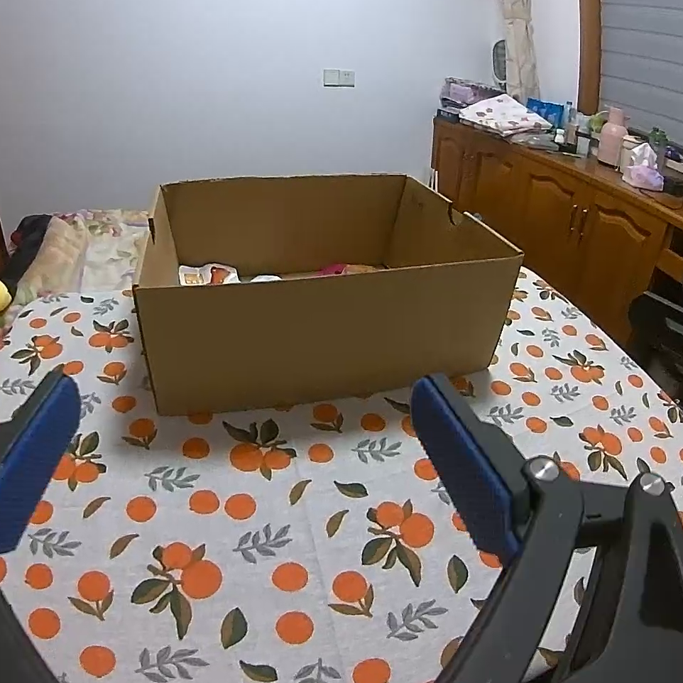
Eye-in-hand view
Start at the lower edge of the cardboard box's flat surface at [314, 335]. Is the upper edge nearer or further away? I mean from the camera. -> Nearer.
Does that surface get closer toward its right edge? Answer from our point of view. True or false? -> False.
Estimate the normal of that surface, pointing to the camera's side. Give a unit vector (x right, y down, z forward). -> [0.30, 0.63, -0.72]
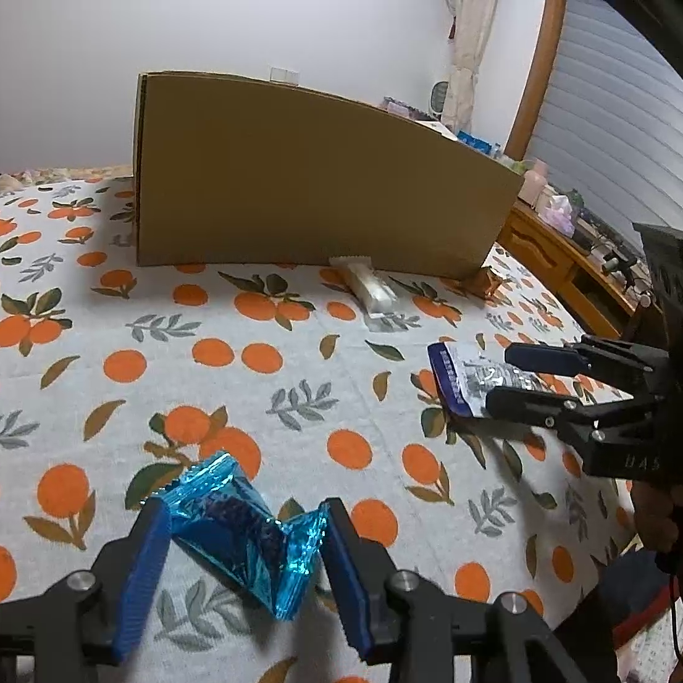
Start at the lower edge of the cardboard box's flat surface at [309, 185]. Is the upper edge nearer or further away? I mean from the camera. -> Nearer.
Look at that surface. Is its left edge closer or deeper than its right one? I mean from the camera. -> Closer.
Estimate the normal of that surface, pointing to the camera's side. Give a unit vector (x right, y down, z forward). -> [0.39, 0.70, -0.59]
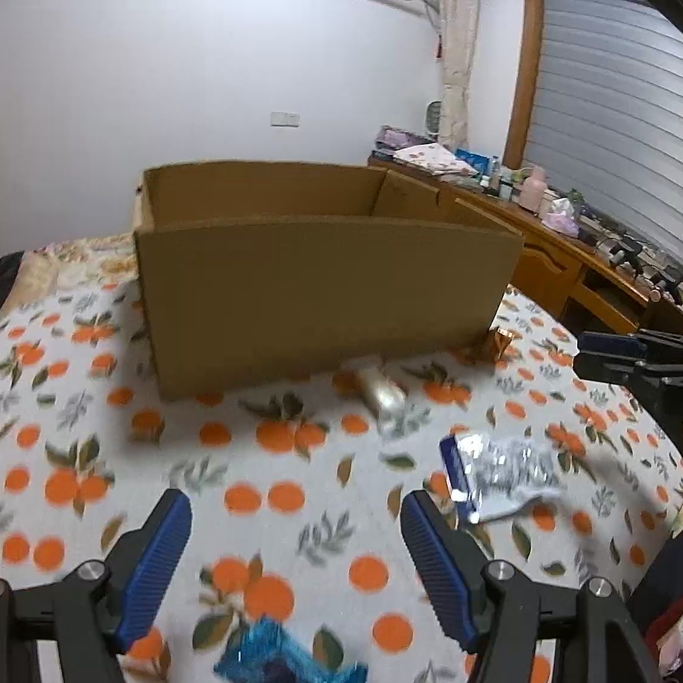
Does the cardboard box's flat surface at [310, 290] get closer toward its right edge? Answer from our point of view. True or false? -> False.
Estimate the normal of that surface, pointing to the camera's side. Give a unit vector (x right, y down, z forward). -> [0.44, 0.61, -0.66]
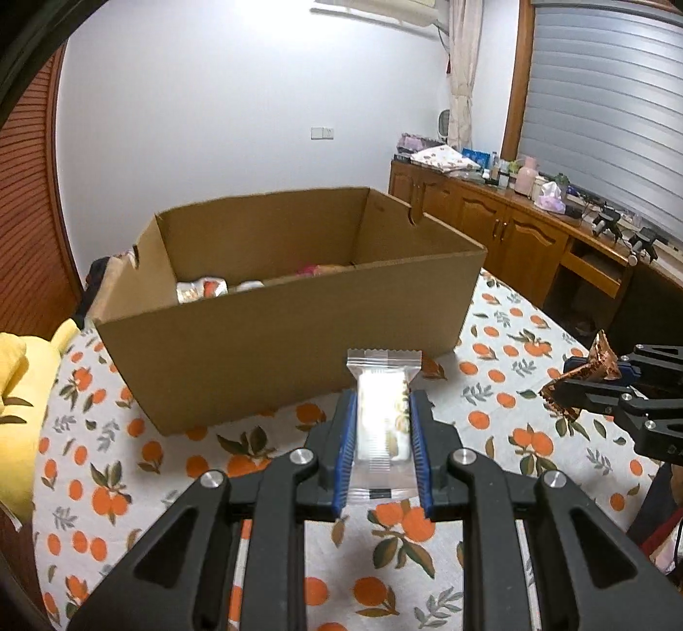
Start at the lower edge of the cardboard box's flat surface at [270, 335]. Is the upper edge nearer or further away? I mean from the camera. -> Nearer.
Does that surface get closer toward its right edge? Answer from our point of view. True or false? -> False.
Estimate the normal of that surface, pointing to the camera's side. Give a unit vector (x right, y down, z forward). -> [0.38, 0.59, -0.71]
